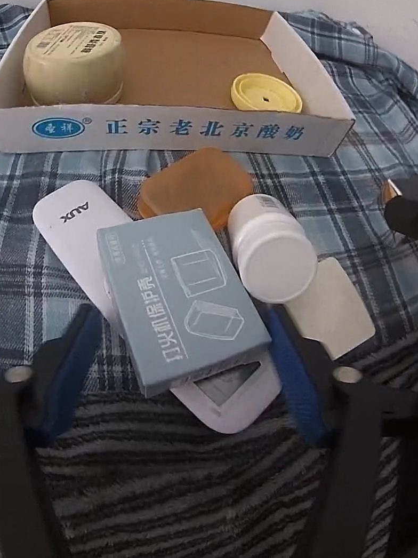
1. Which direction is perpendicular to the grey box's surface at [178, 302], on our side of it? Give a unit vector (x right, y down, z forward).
(0.18, -0.49, -0.85)
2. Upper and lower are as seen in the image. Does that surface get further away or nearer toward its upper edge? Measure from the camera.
further away
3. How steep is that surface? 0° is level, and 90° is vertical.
5 deg
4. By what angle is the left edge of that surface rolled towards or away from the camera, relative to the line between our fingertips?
towards the camera by 6 deg
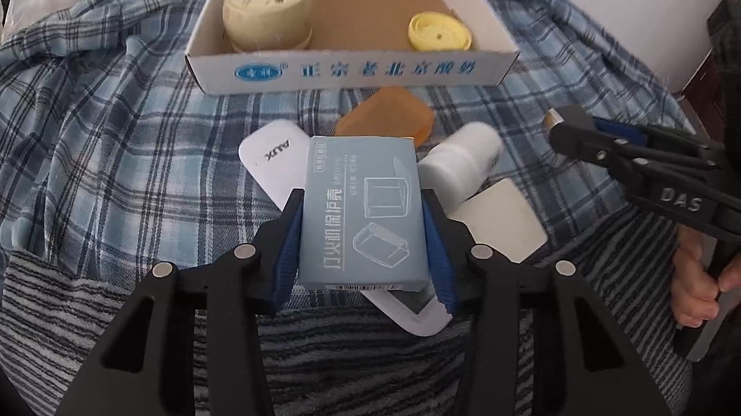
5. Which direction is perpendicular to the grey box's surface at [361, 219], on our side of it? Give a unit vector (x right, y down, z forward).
(0.03, -0.39, -0.92)
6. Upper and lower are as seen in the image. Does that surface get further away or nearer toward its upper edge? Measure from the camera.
further away
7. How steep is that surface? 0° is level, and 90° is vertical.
6 deg
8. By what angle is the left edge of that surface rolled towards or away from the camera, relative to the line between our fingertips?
away from the camera by 1 deg
